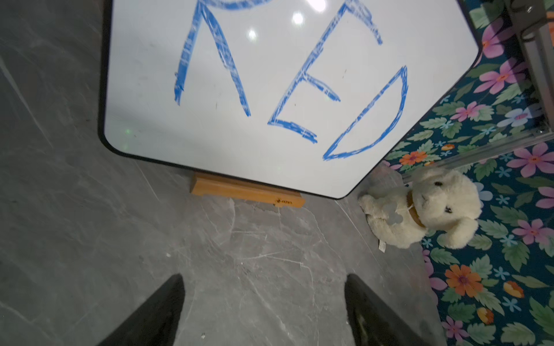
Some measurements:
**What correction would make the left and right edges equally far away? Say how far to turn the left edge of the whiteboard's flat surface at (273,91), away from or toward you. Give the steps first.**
Normal (right, down, forward): [0.32, 0.67, -0.67]
Result: turn it 19 degrees away from me

